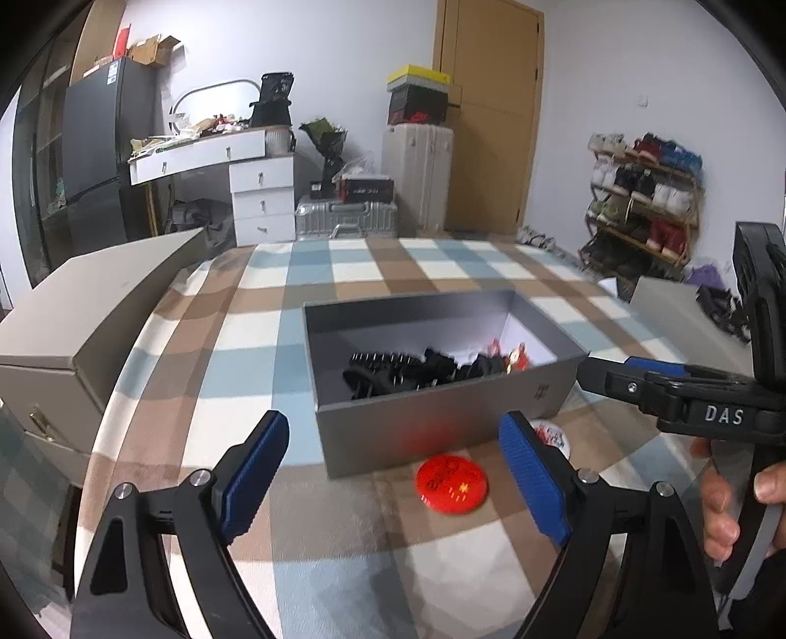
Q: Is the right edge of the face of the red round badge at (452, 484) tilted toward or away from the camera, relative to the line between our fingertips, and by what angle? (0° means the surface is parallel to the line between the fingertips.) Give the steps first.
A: Normal (right, down, forward): (0.05, -0.87, -0.49)
Line between the fingertips: (1.00, 0.01, 0.01)
Result: away from the camera by 2°
